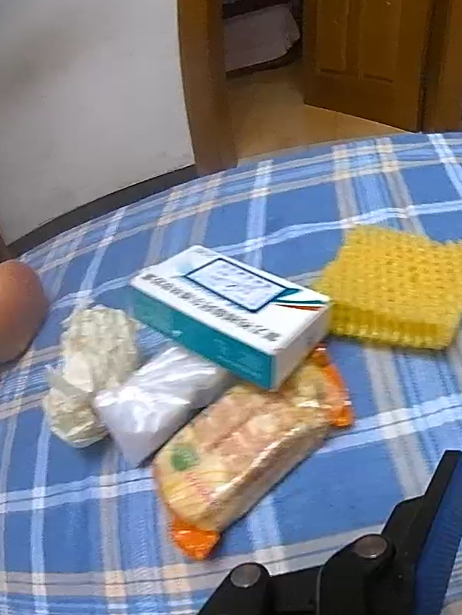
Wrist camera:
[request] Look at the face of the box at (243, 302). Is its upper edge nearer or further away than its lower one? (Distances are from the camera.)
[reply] Further away
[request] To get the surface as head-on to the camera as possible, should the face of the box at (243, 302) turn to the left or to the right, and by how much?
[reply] Turn it 3 degrees to the left
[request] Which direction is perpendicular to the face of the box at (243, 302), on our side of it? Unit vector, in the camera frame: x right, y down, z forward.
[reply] (0.01, -0.85, -0.53)
